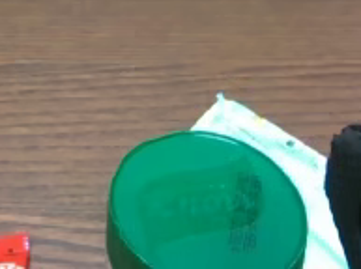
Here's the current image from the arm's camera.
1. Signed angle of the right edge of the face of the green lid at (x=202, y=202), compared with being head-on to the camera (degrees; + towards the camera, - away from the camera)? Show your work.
Normal (right, down, forward): x=0.07, y=-0.76, z=-0.64
Result: -8
